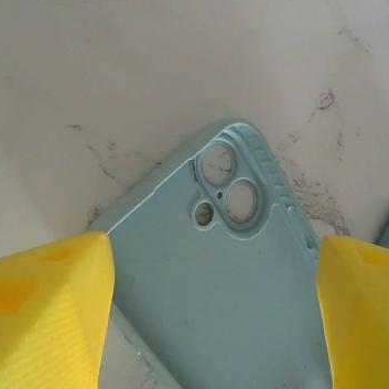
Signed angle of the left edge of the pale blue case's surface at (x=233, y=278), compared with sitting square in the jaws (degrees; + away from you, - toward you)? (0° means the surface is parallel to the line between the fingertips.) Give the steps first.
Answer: Normal (right, down, forward): [0.58, 0.07, -0.81]
Line between the fingertips: [1.00, 0.01, -0.06]
Result: -39
